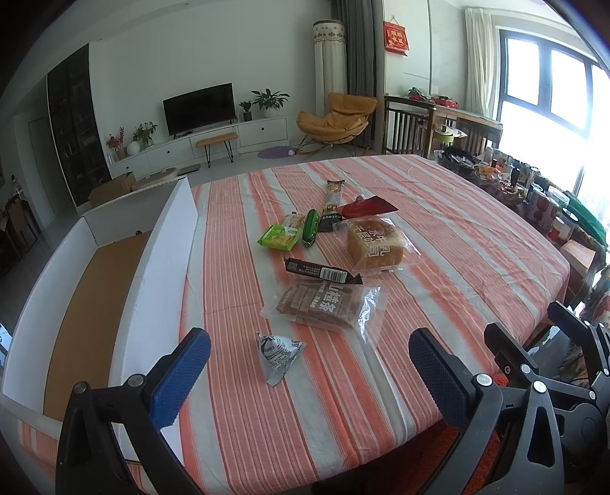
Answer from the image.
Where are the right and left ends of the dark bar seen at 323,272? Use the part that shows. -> 363,281 and 283,263
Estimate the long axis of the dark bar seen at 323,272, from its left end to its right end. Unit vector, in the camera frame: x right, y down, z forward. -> (0.91, 0.18, -0.36)
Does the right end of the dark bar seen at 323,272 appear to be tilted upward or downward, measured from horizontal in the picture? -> down
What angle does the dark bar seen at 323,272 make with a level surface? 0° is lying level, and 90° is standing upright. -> 2 degrees
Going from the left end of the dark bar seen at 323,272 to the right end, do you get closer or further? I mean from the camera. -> closer
